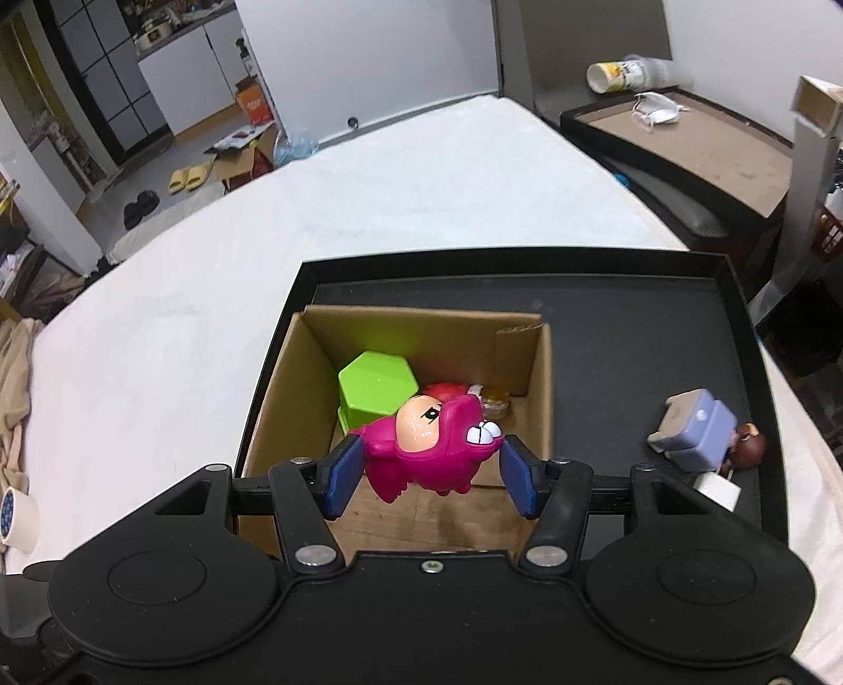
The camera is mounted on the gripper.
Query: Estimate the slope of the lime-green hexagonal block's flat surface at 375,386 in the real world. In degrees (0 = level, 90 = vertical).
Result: 16 deg
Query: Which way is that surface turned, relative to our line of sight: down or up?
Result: up
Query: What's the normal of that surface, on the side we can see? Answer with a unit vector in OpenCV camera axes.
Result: [0.07, -0.61, -0.79]
